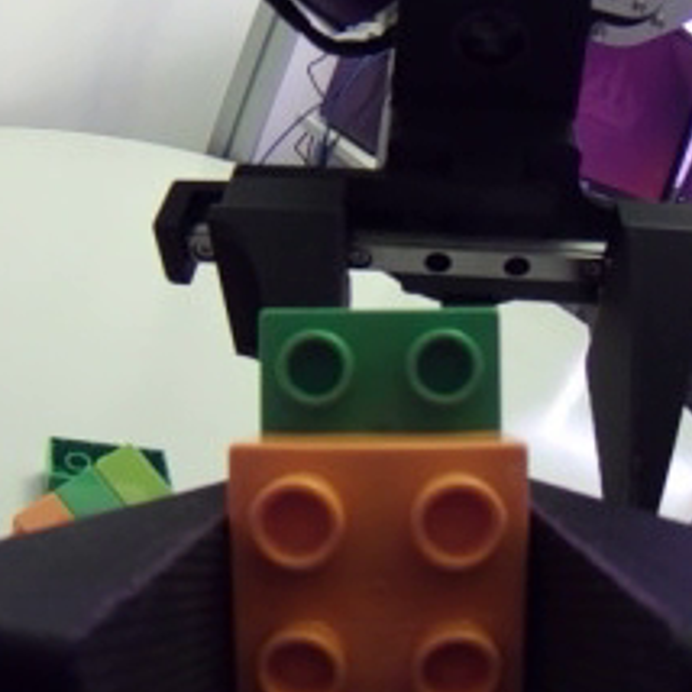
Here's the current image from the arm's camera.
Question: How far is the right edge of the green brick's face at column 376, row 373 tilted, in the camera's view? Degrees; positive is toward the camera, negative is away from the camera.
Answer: 3

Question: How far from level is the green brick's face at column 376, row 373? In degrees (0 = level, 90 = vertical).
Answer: 72°

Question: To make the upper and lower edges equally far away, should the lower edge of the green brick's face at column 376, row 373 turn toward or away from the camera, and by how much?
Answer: Turn it 7° toward the camera

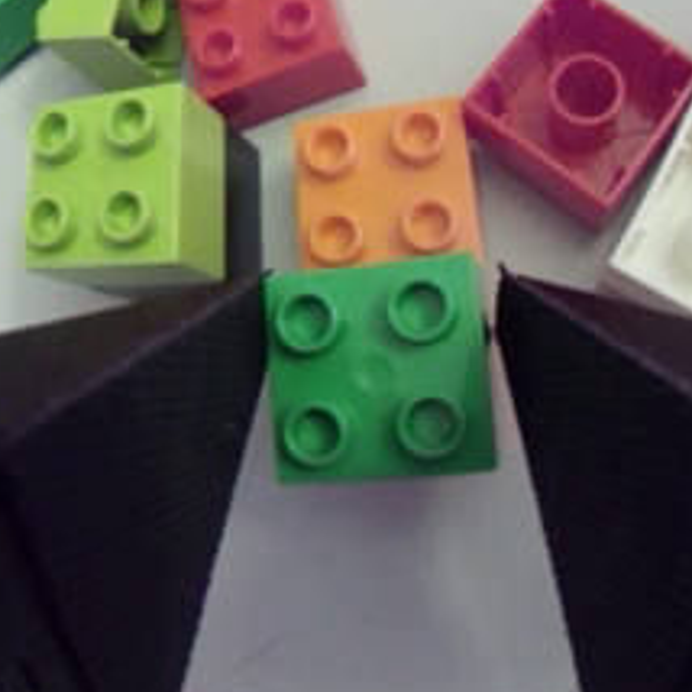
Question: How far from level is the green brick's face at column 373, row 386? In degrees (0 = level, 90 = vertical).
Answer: 10°

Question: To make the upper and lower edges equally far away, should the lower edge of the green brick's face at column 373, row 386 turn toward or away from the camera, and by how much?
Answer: Turn it 7° toward the camera

